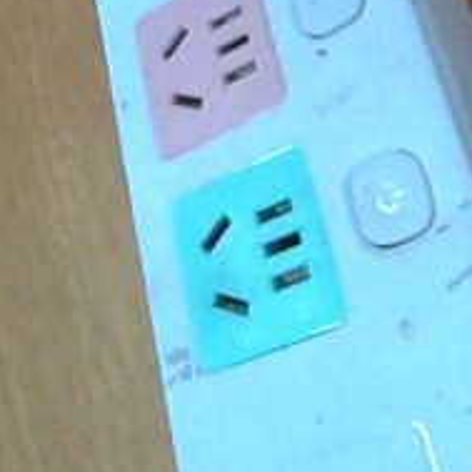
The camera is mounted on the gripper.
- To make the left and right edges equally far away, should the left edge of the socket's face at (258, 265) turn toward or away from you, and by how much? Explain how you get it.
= Normal (right, down, forward): x=-0.59, y=-0.06, z=-0.81
Result: turn it toward me by 35°
